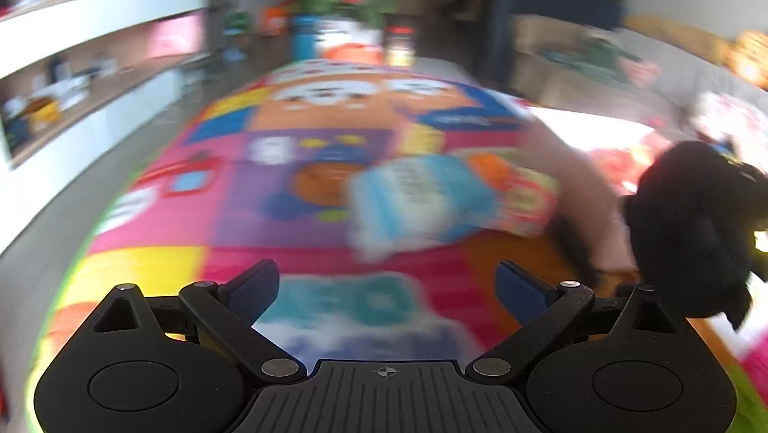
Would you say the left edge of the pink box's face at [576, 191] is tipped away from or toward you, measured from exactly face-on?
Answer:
Away from me.
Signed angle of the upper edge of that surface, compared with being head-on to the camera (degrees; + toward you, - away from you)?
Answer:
-7
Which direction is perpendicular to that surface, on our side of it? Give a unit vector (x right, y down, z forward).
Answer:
[-0.99, -0.08, -0.08]
